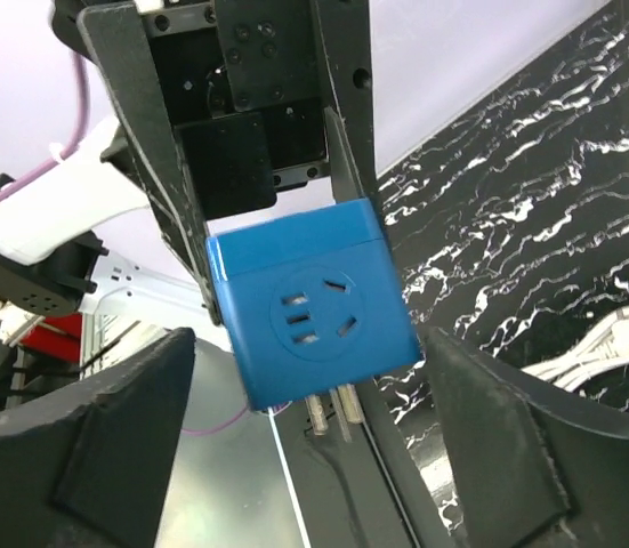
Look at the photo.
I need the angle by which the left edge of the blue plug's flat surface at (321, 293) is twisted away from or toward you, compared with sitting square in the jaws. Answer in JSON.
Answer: {"direction": "toward", "degrees": 6}
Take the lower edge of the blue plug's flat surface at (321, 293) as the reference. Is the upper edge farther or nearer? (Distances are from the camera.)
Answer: farther
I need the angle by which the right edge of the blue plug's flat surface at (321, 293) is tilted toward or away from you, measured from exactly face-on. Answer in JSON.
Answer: {"direction": "away", "degrees": 7}
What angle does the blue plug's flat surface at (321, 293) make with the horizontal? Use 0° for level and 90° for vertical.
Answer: 42°
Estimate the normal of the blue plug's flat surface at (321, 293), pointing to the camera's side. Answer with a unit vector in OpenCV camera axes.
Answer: x=0.10, y=-0.27, z=-0.96
